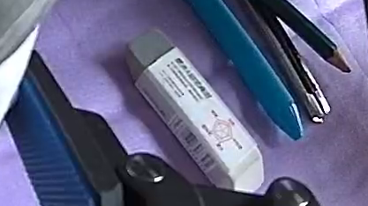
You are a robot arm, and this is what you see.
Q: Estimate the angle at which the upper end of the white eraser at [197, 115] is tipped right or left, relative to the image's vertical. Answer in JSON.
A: {"direction": "left", "degrees": 38}
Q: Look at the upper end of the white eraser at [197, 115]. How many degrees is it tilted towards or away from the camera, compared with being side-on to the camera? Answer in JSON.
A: {"direction": "away", "degrees": 5}
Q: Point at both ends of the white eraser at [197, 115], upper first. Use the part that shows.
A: [135, 39] and [254, 192]
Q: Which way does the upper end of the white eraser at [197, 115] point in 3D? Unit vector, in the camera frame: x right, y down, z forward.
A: (-0.64, -0.76, 0.11)
